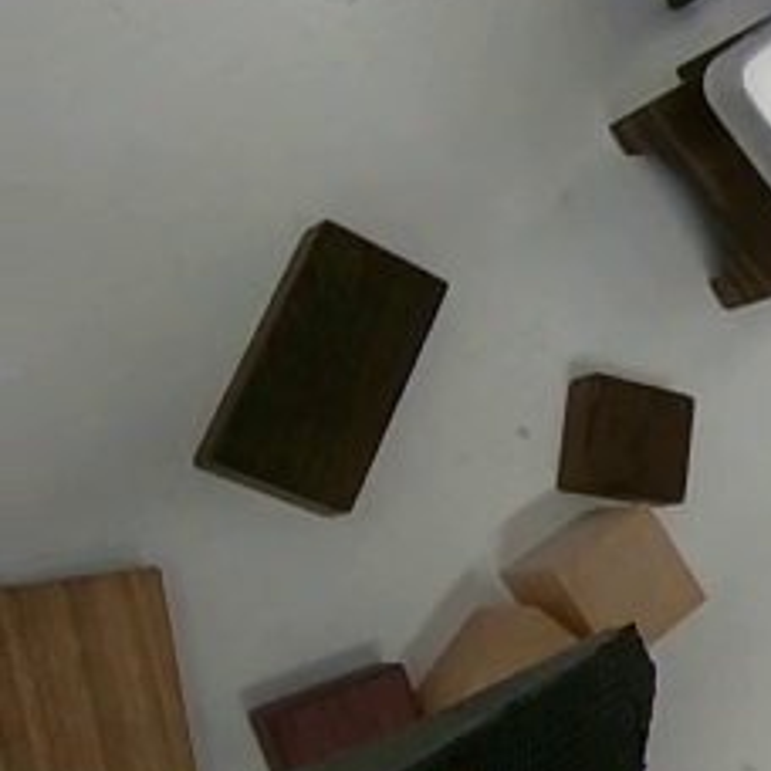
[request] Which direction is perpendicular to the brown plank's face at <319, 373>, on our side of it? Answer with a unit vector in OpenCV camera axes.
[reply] [0.33, -0.14, -0.93]
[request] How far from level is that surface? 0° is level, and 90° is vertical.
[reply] 1 degree.
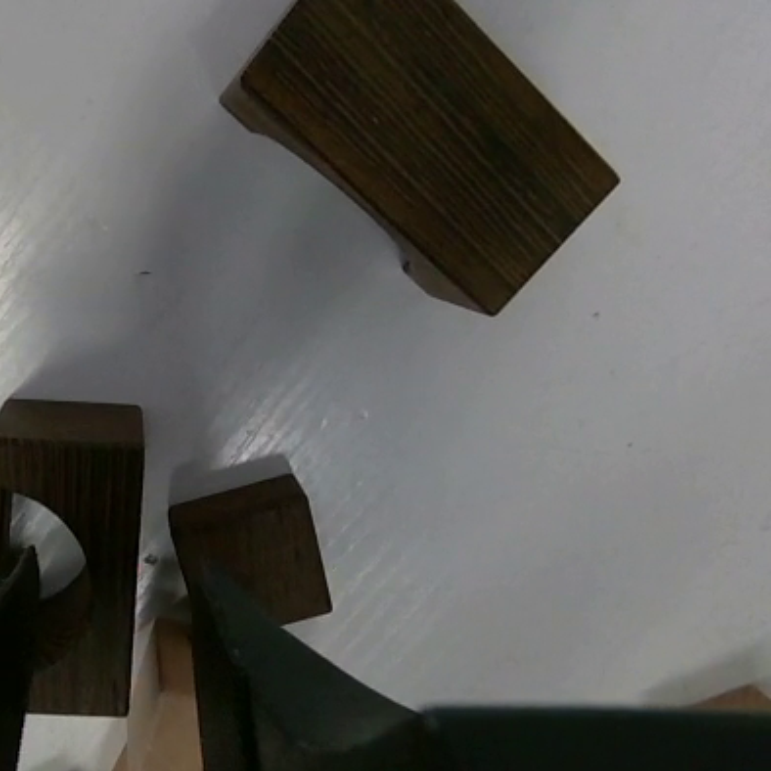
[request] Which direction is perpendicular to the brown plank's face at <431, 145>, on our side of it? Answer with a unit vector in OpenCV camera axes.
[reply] [0.29, 0.25, -0.93]
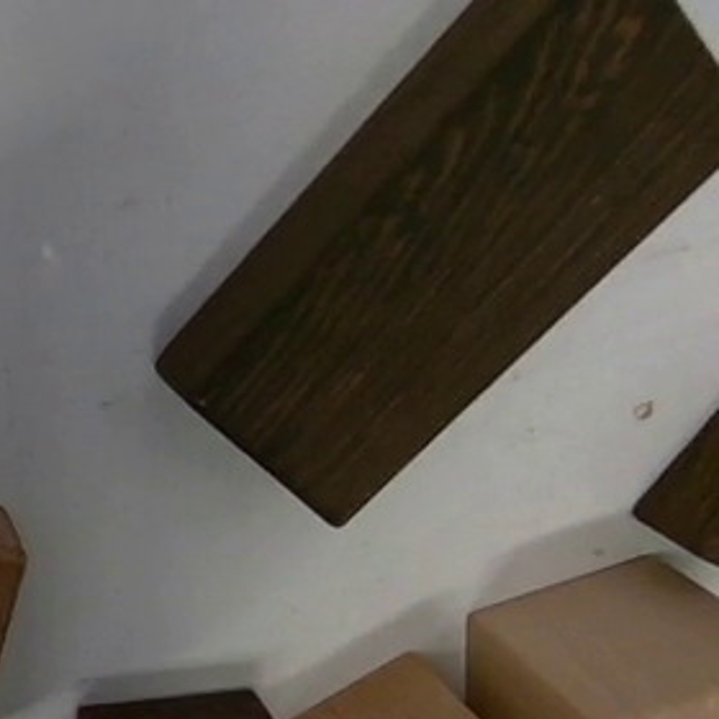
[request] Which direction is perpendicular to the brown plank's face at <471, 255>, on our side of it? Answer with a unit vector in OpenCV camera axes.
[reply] [0.45, 0.32, -0.84]
